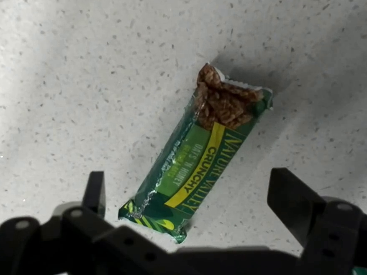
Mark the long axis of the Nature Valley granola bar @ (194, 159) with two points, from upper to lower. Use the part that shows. (245, 76) and (146, 237)
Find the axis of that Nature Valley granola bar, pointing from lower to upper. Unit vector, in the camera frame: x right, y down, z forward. [0.48, -0.85, -0.22]
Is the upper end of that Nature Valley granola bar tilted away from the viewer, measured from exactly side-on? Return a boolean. false
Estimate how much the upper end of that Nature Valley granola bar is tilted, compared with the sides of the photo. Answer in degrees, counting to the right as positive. 31
